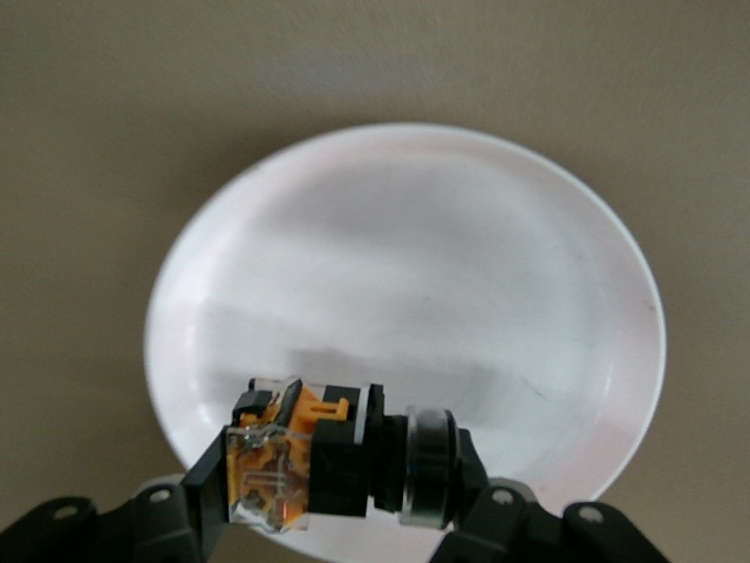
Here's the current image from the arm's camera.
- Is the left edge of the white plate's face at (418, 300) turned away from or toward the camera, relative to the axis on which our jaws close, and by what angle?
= 2 degrees away.
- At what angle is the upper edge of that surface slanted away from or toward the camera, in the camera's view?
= 24 degrees toward.
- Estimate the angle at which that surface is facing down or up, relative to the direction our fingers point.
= 15 degrees down.
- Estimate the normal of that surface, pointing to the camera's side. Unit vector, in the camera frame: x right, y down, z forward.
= x=-0.04, y=0.36, z=-0.93
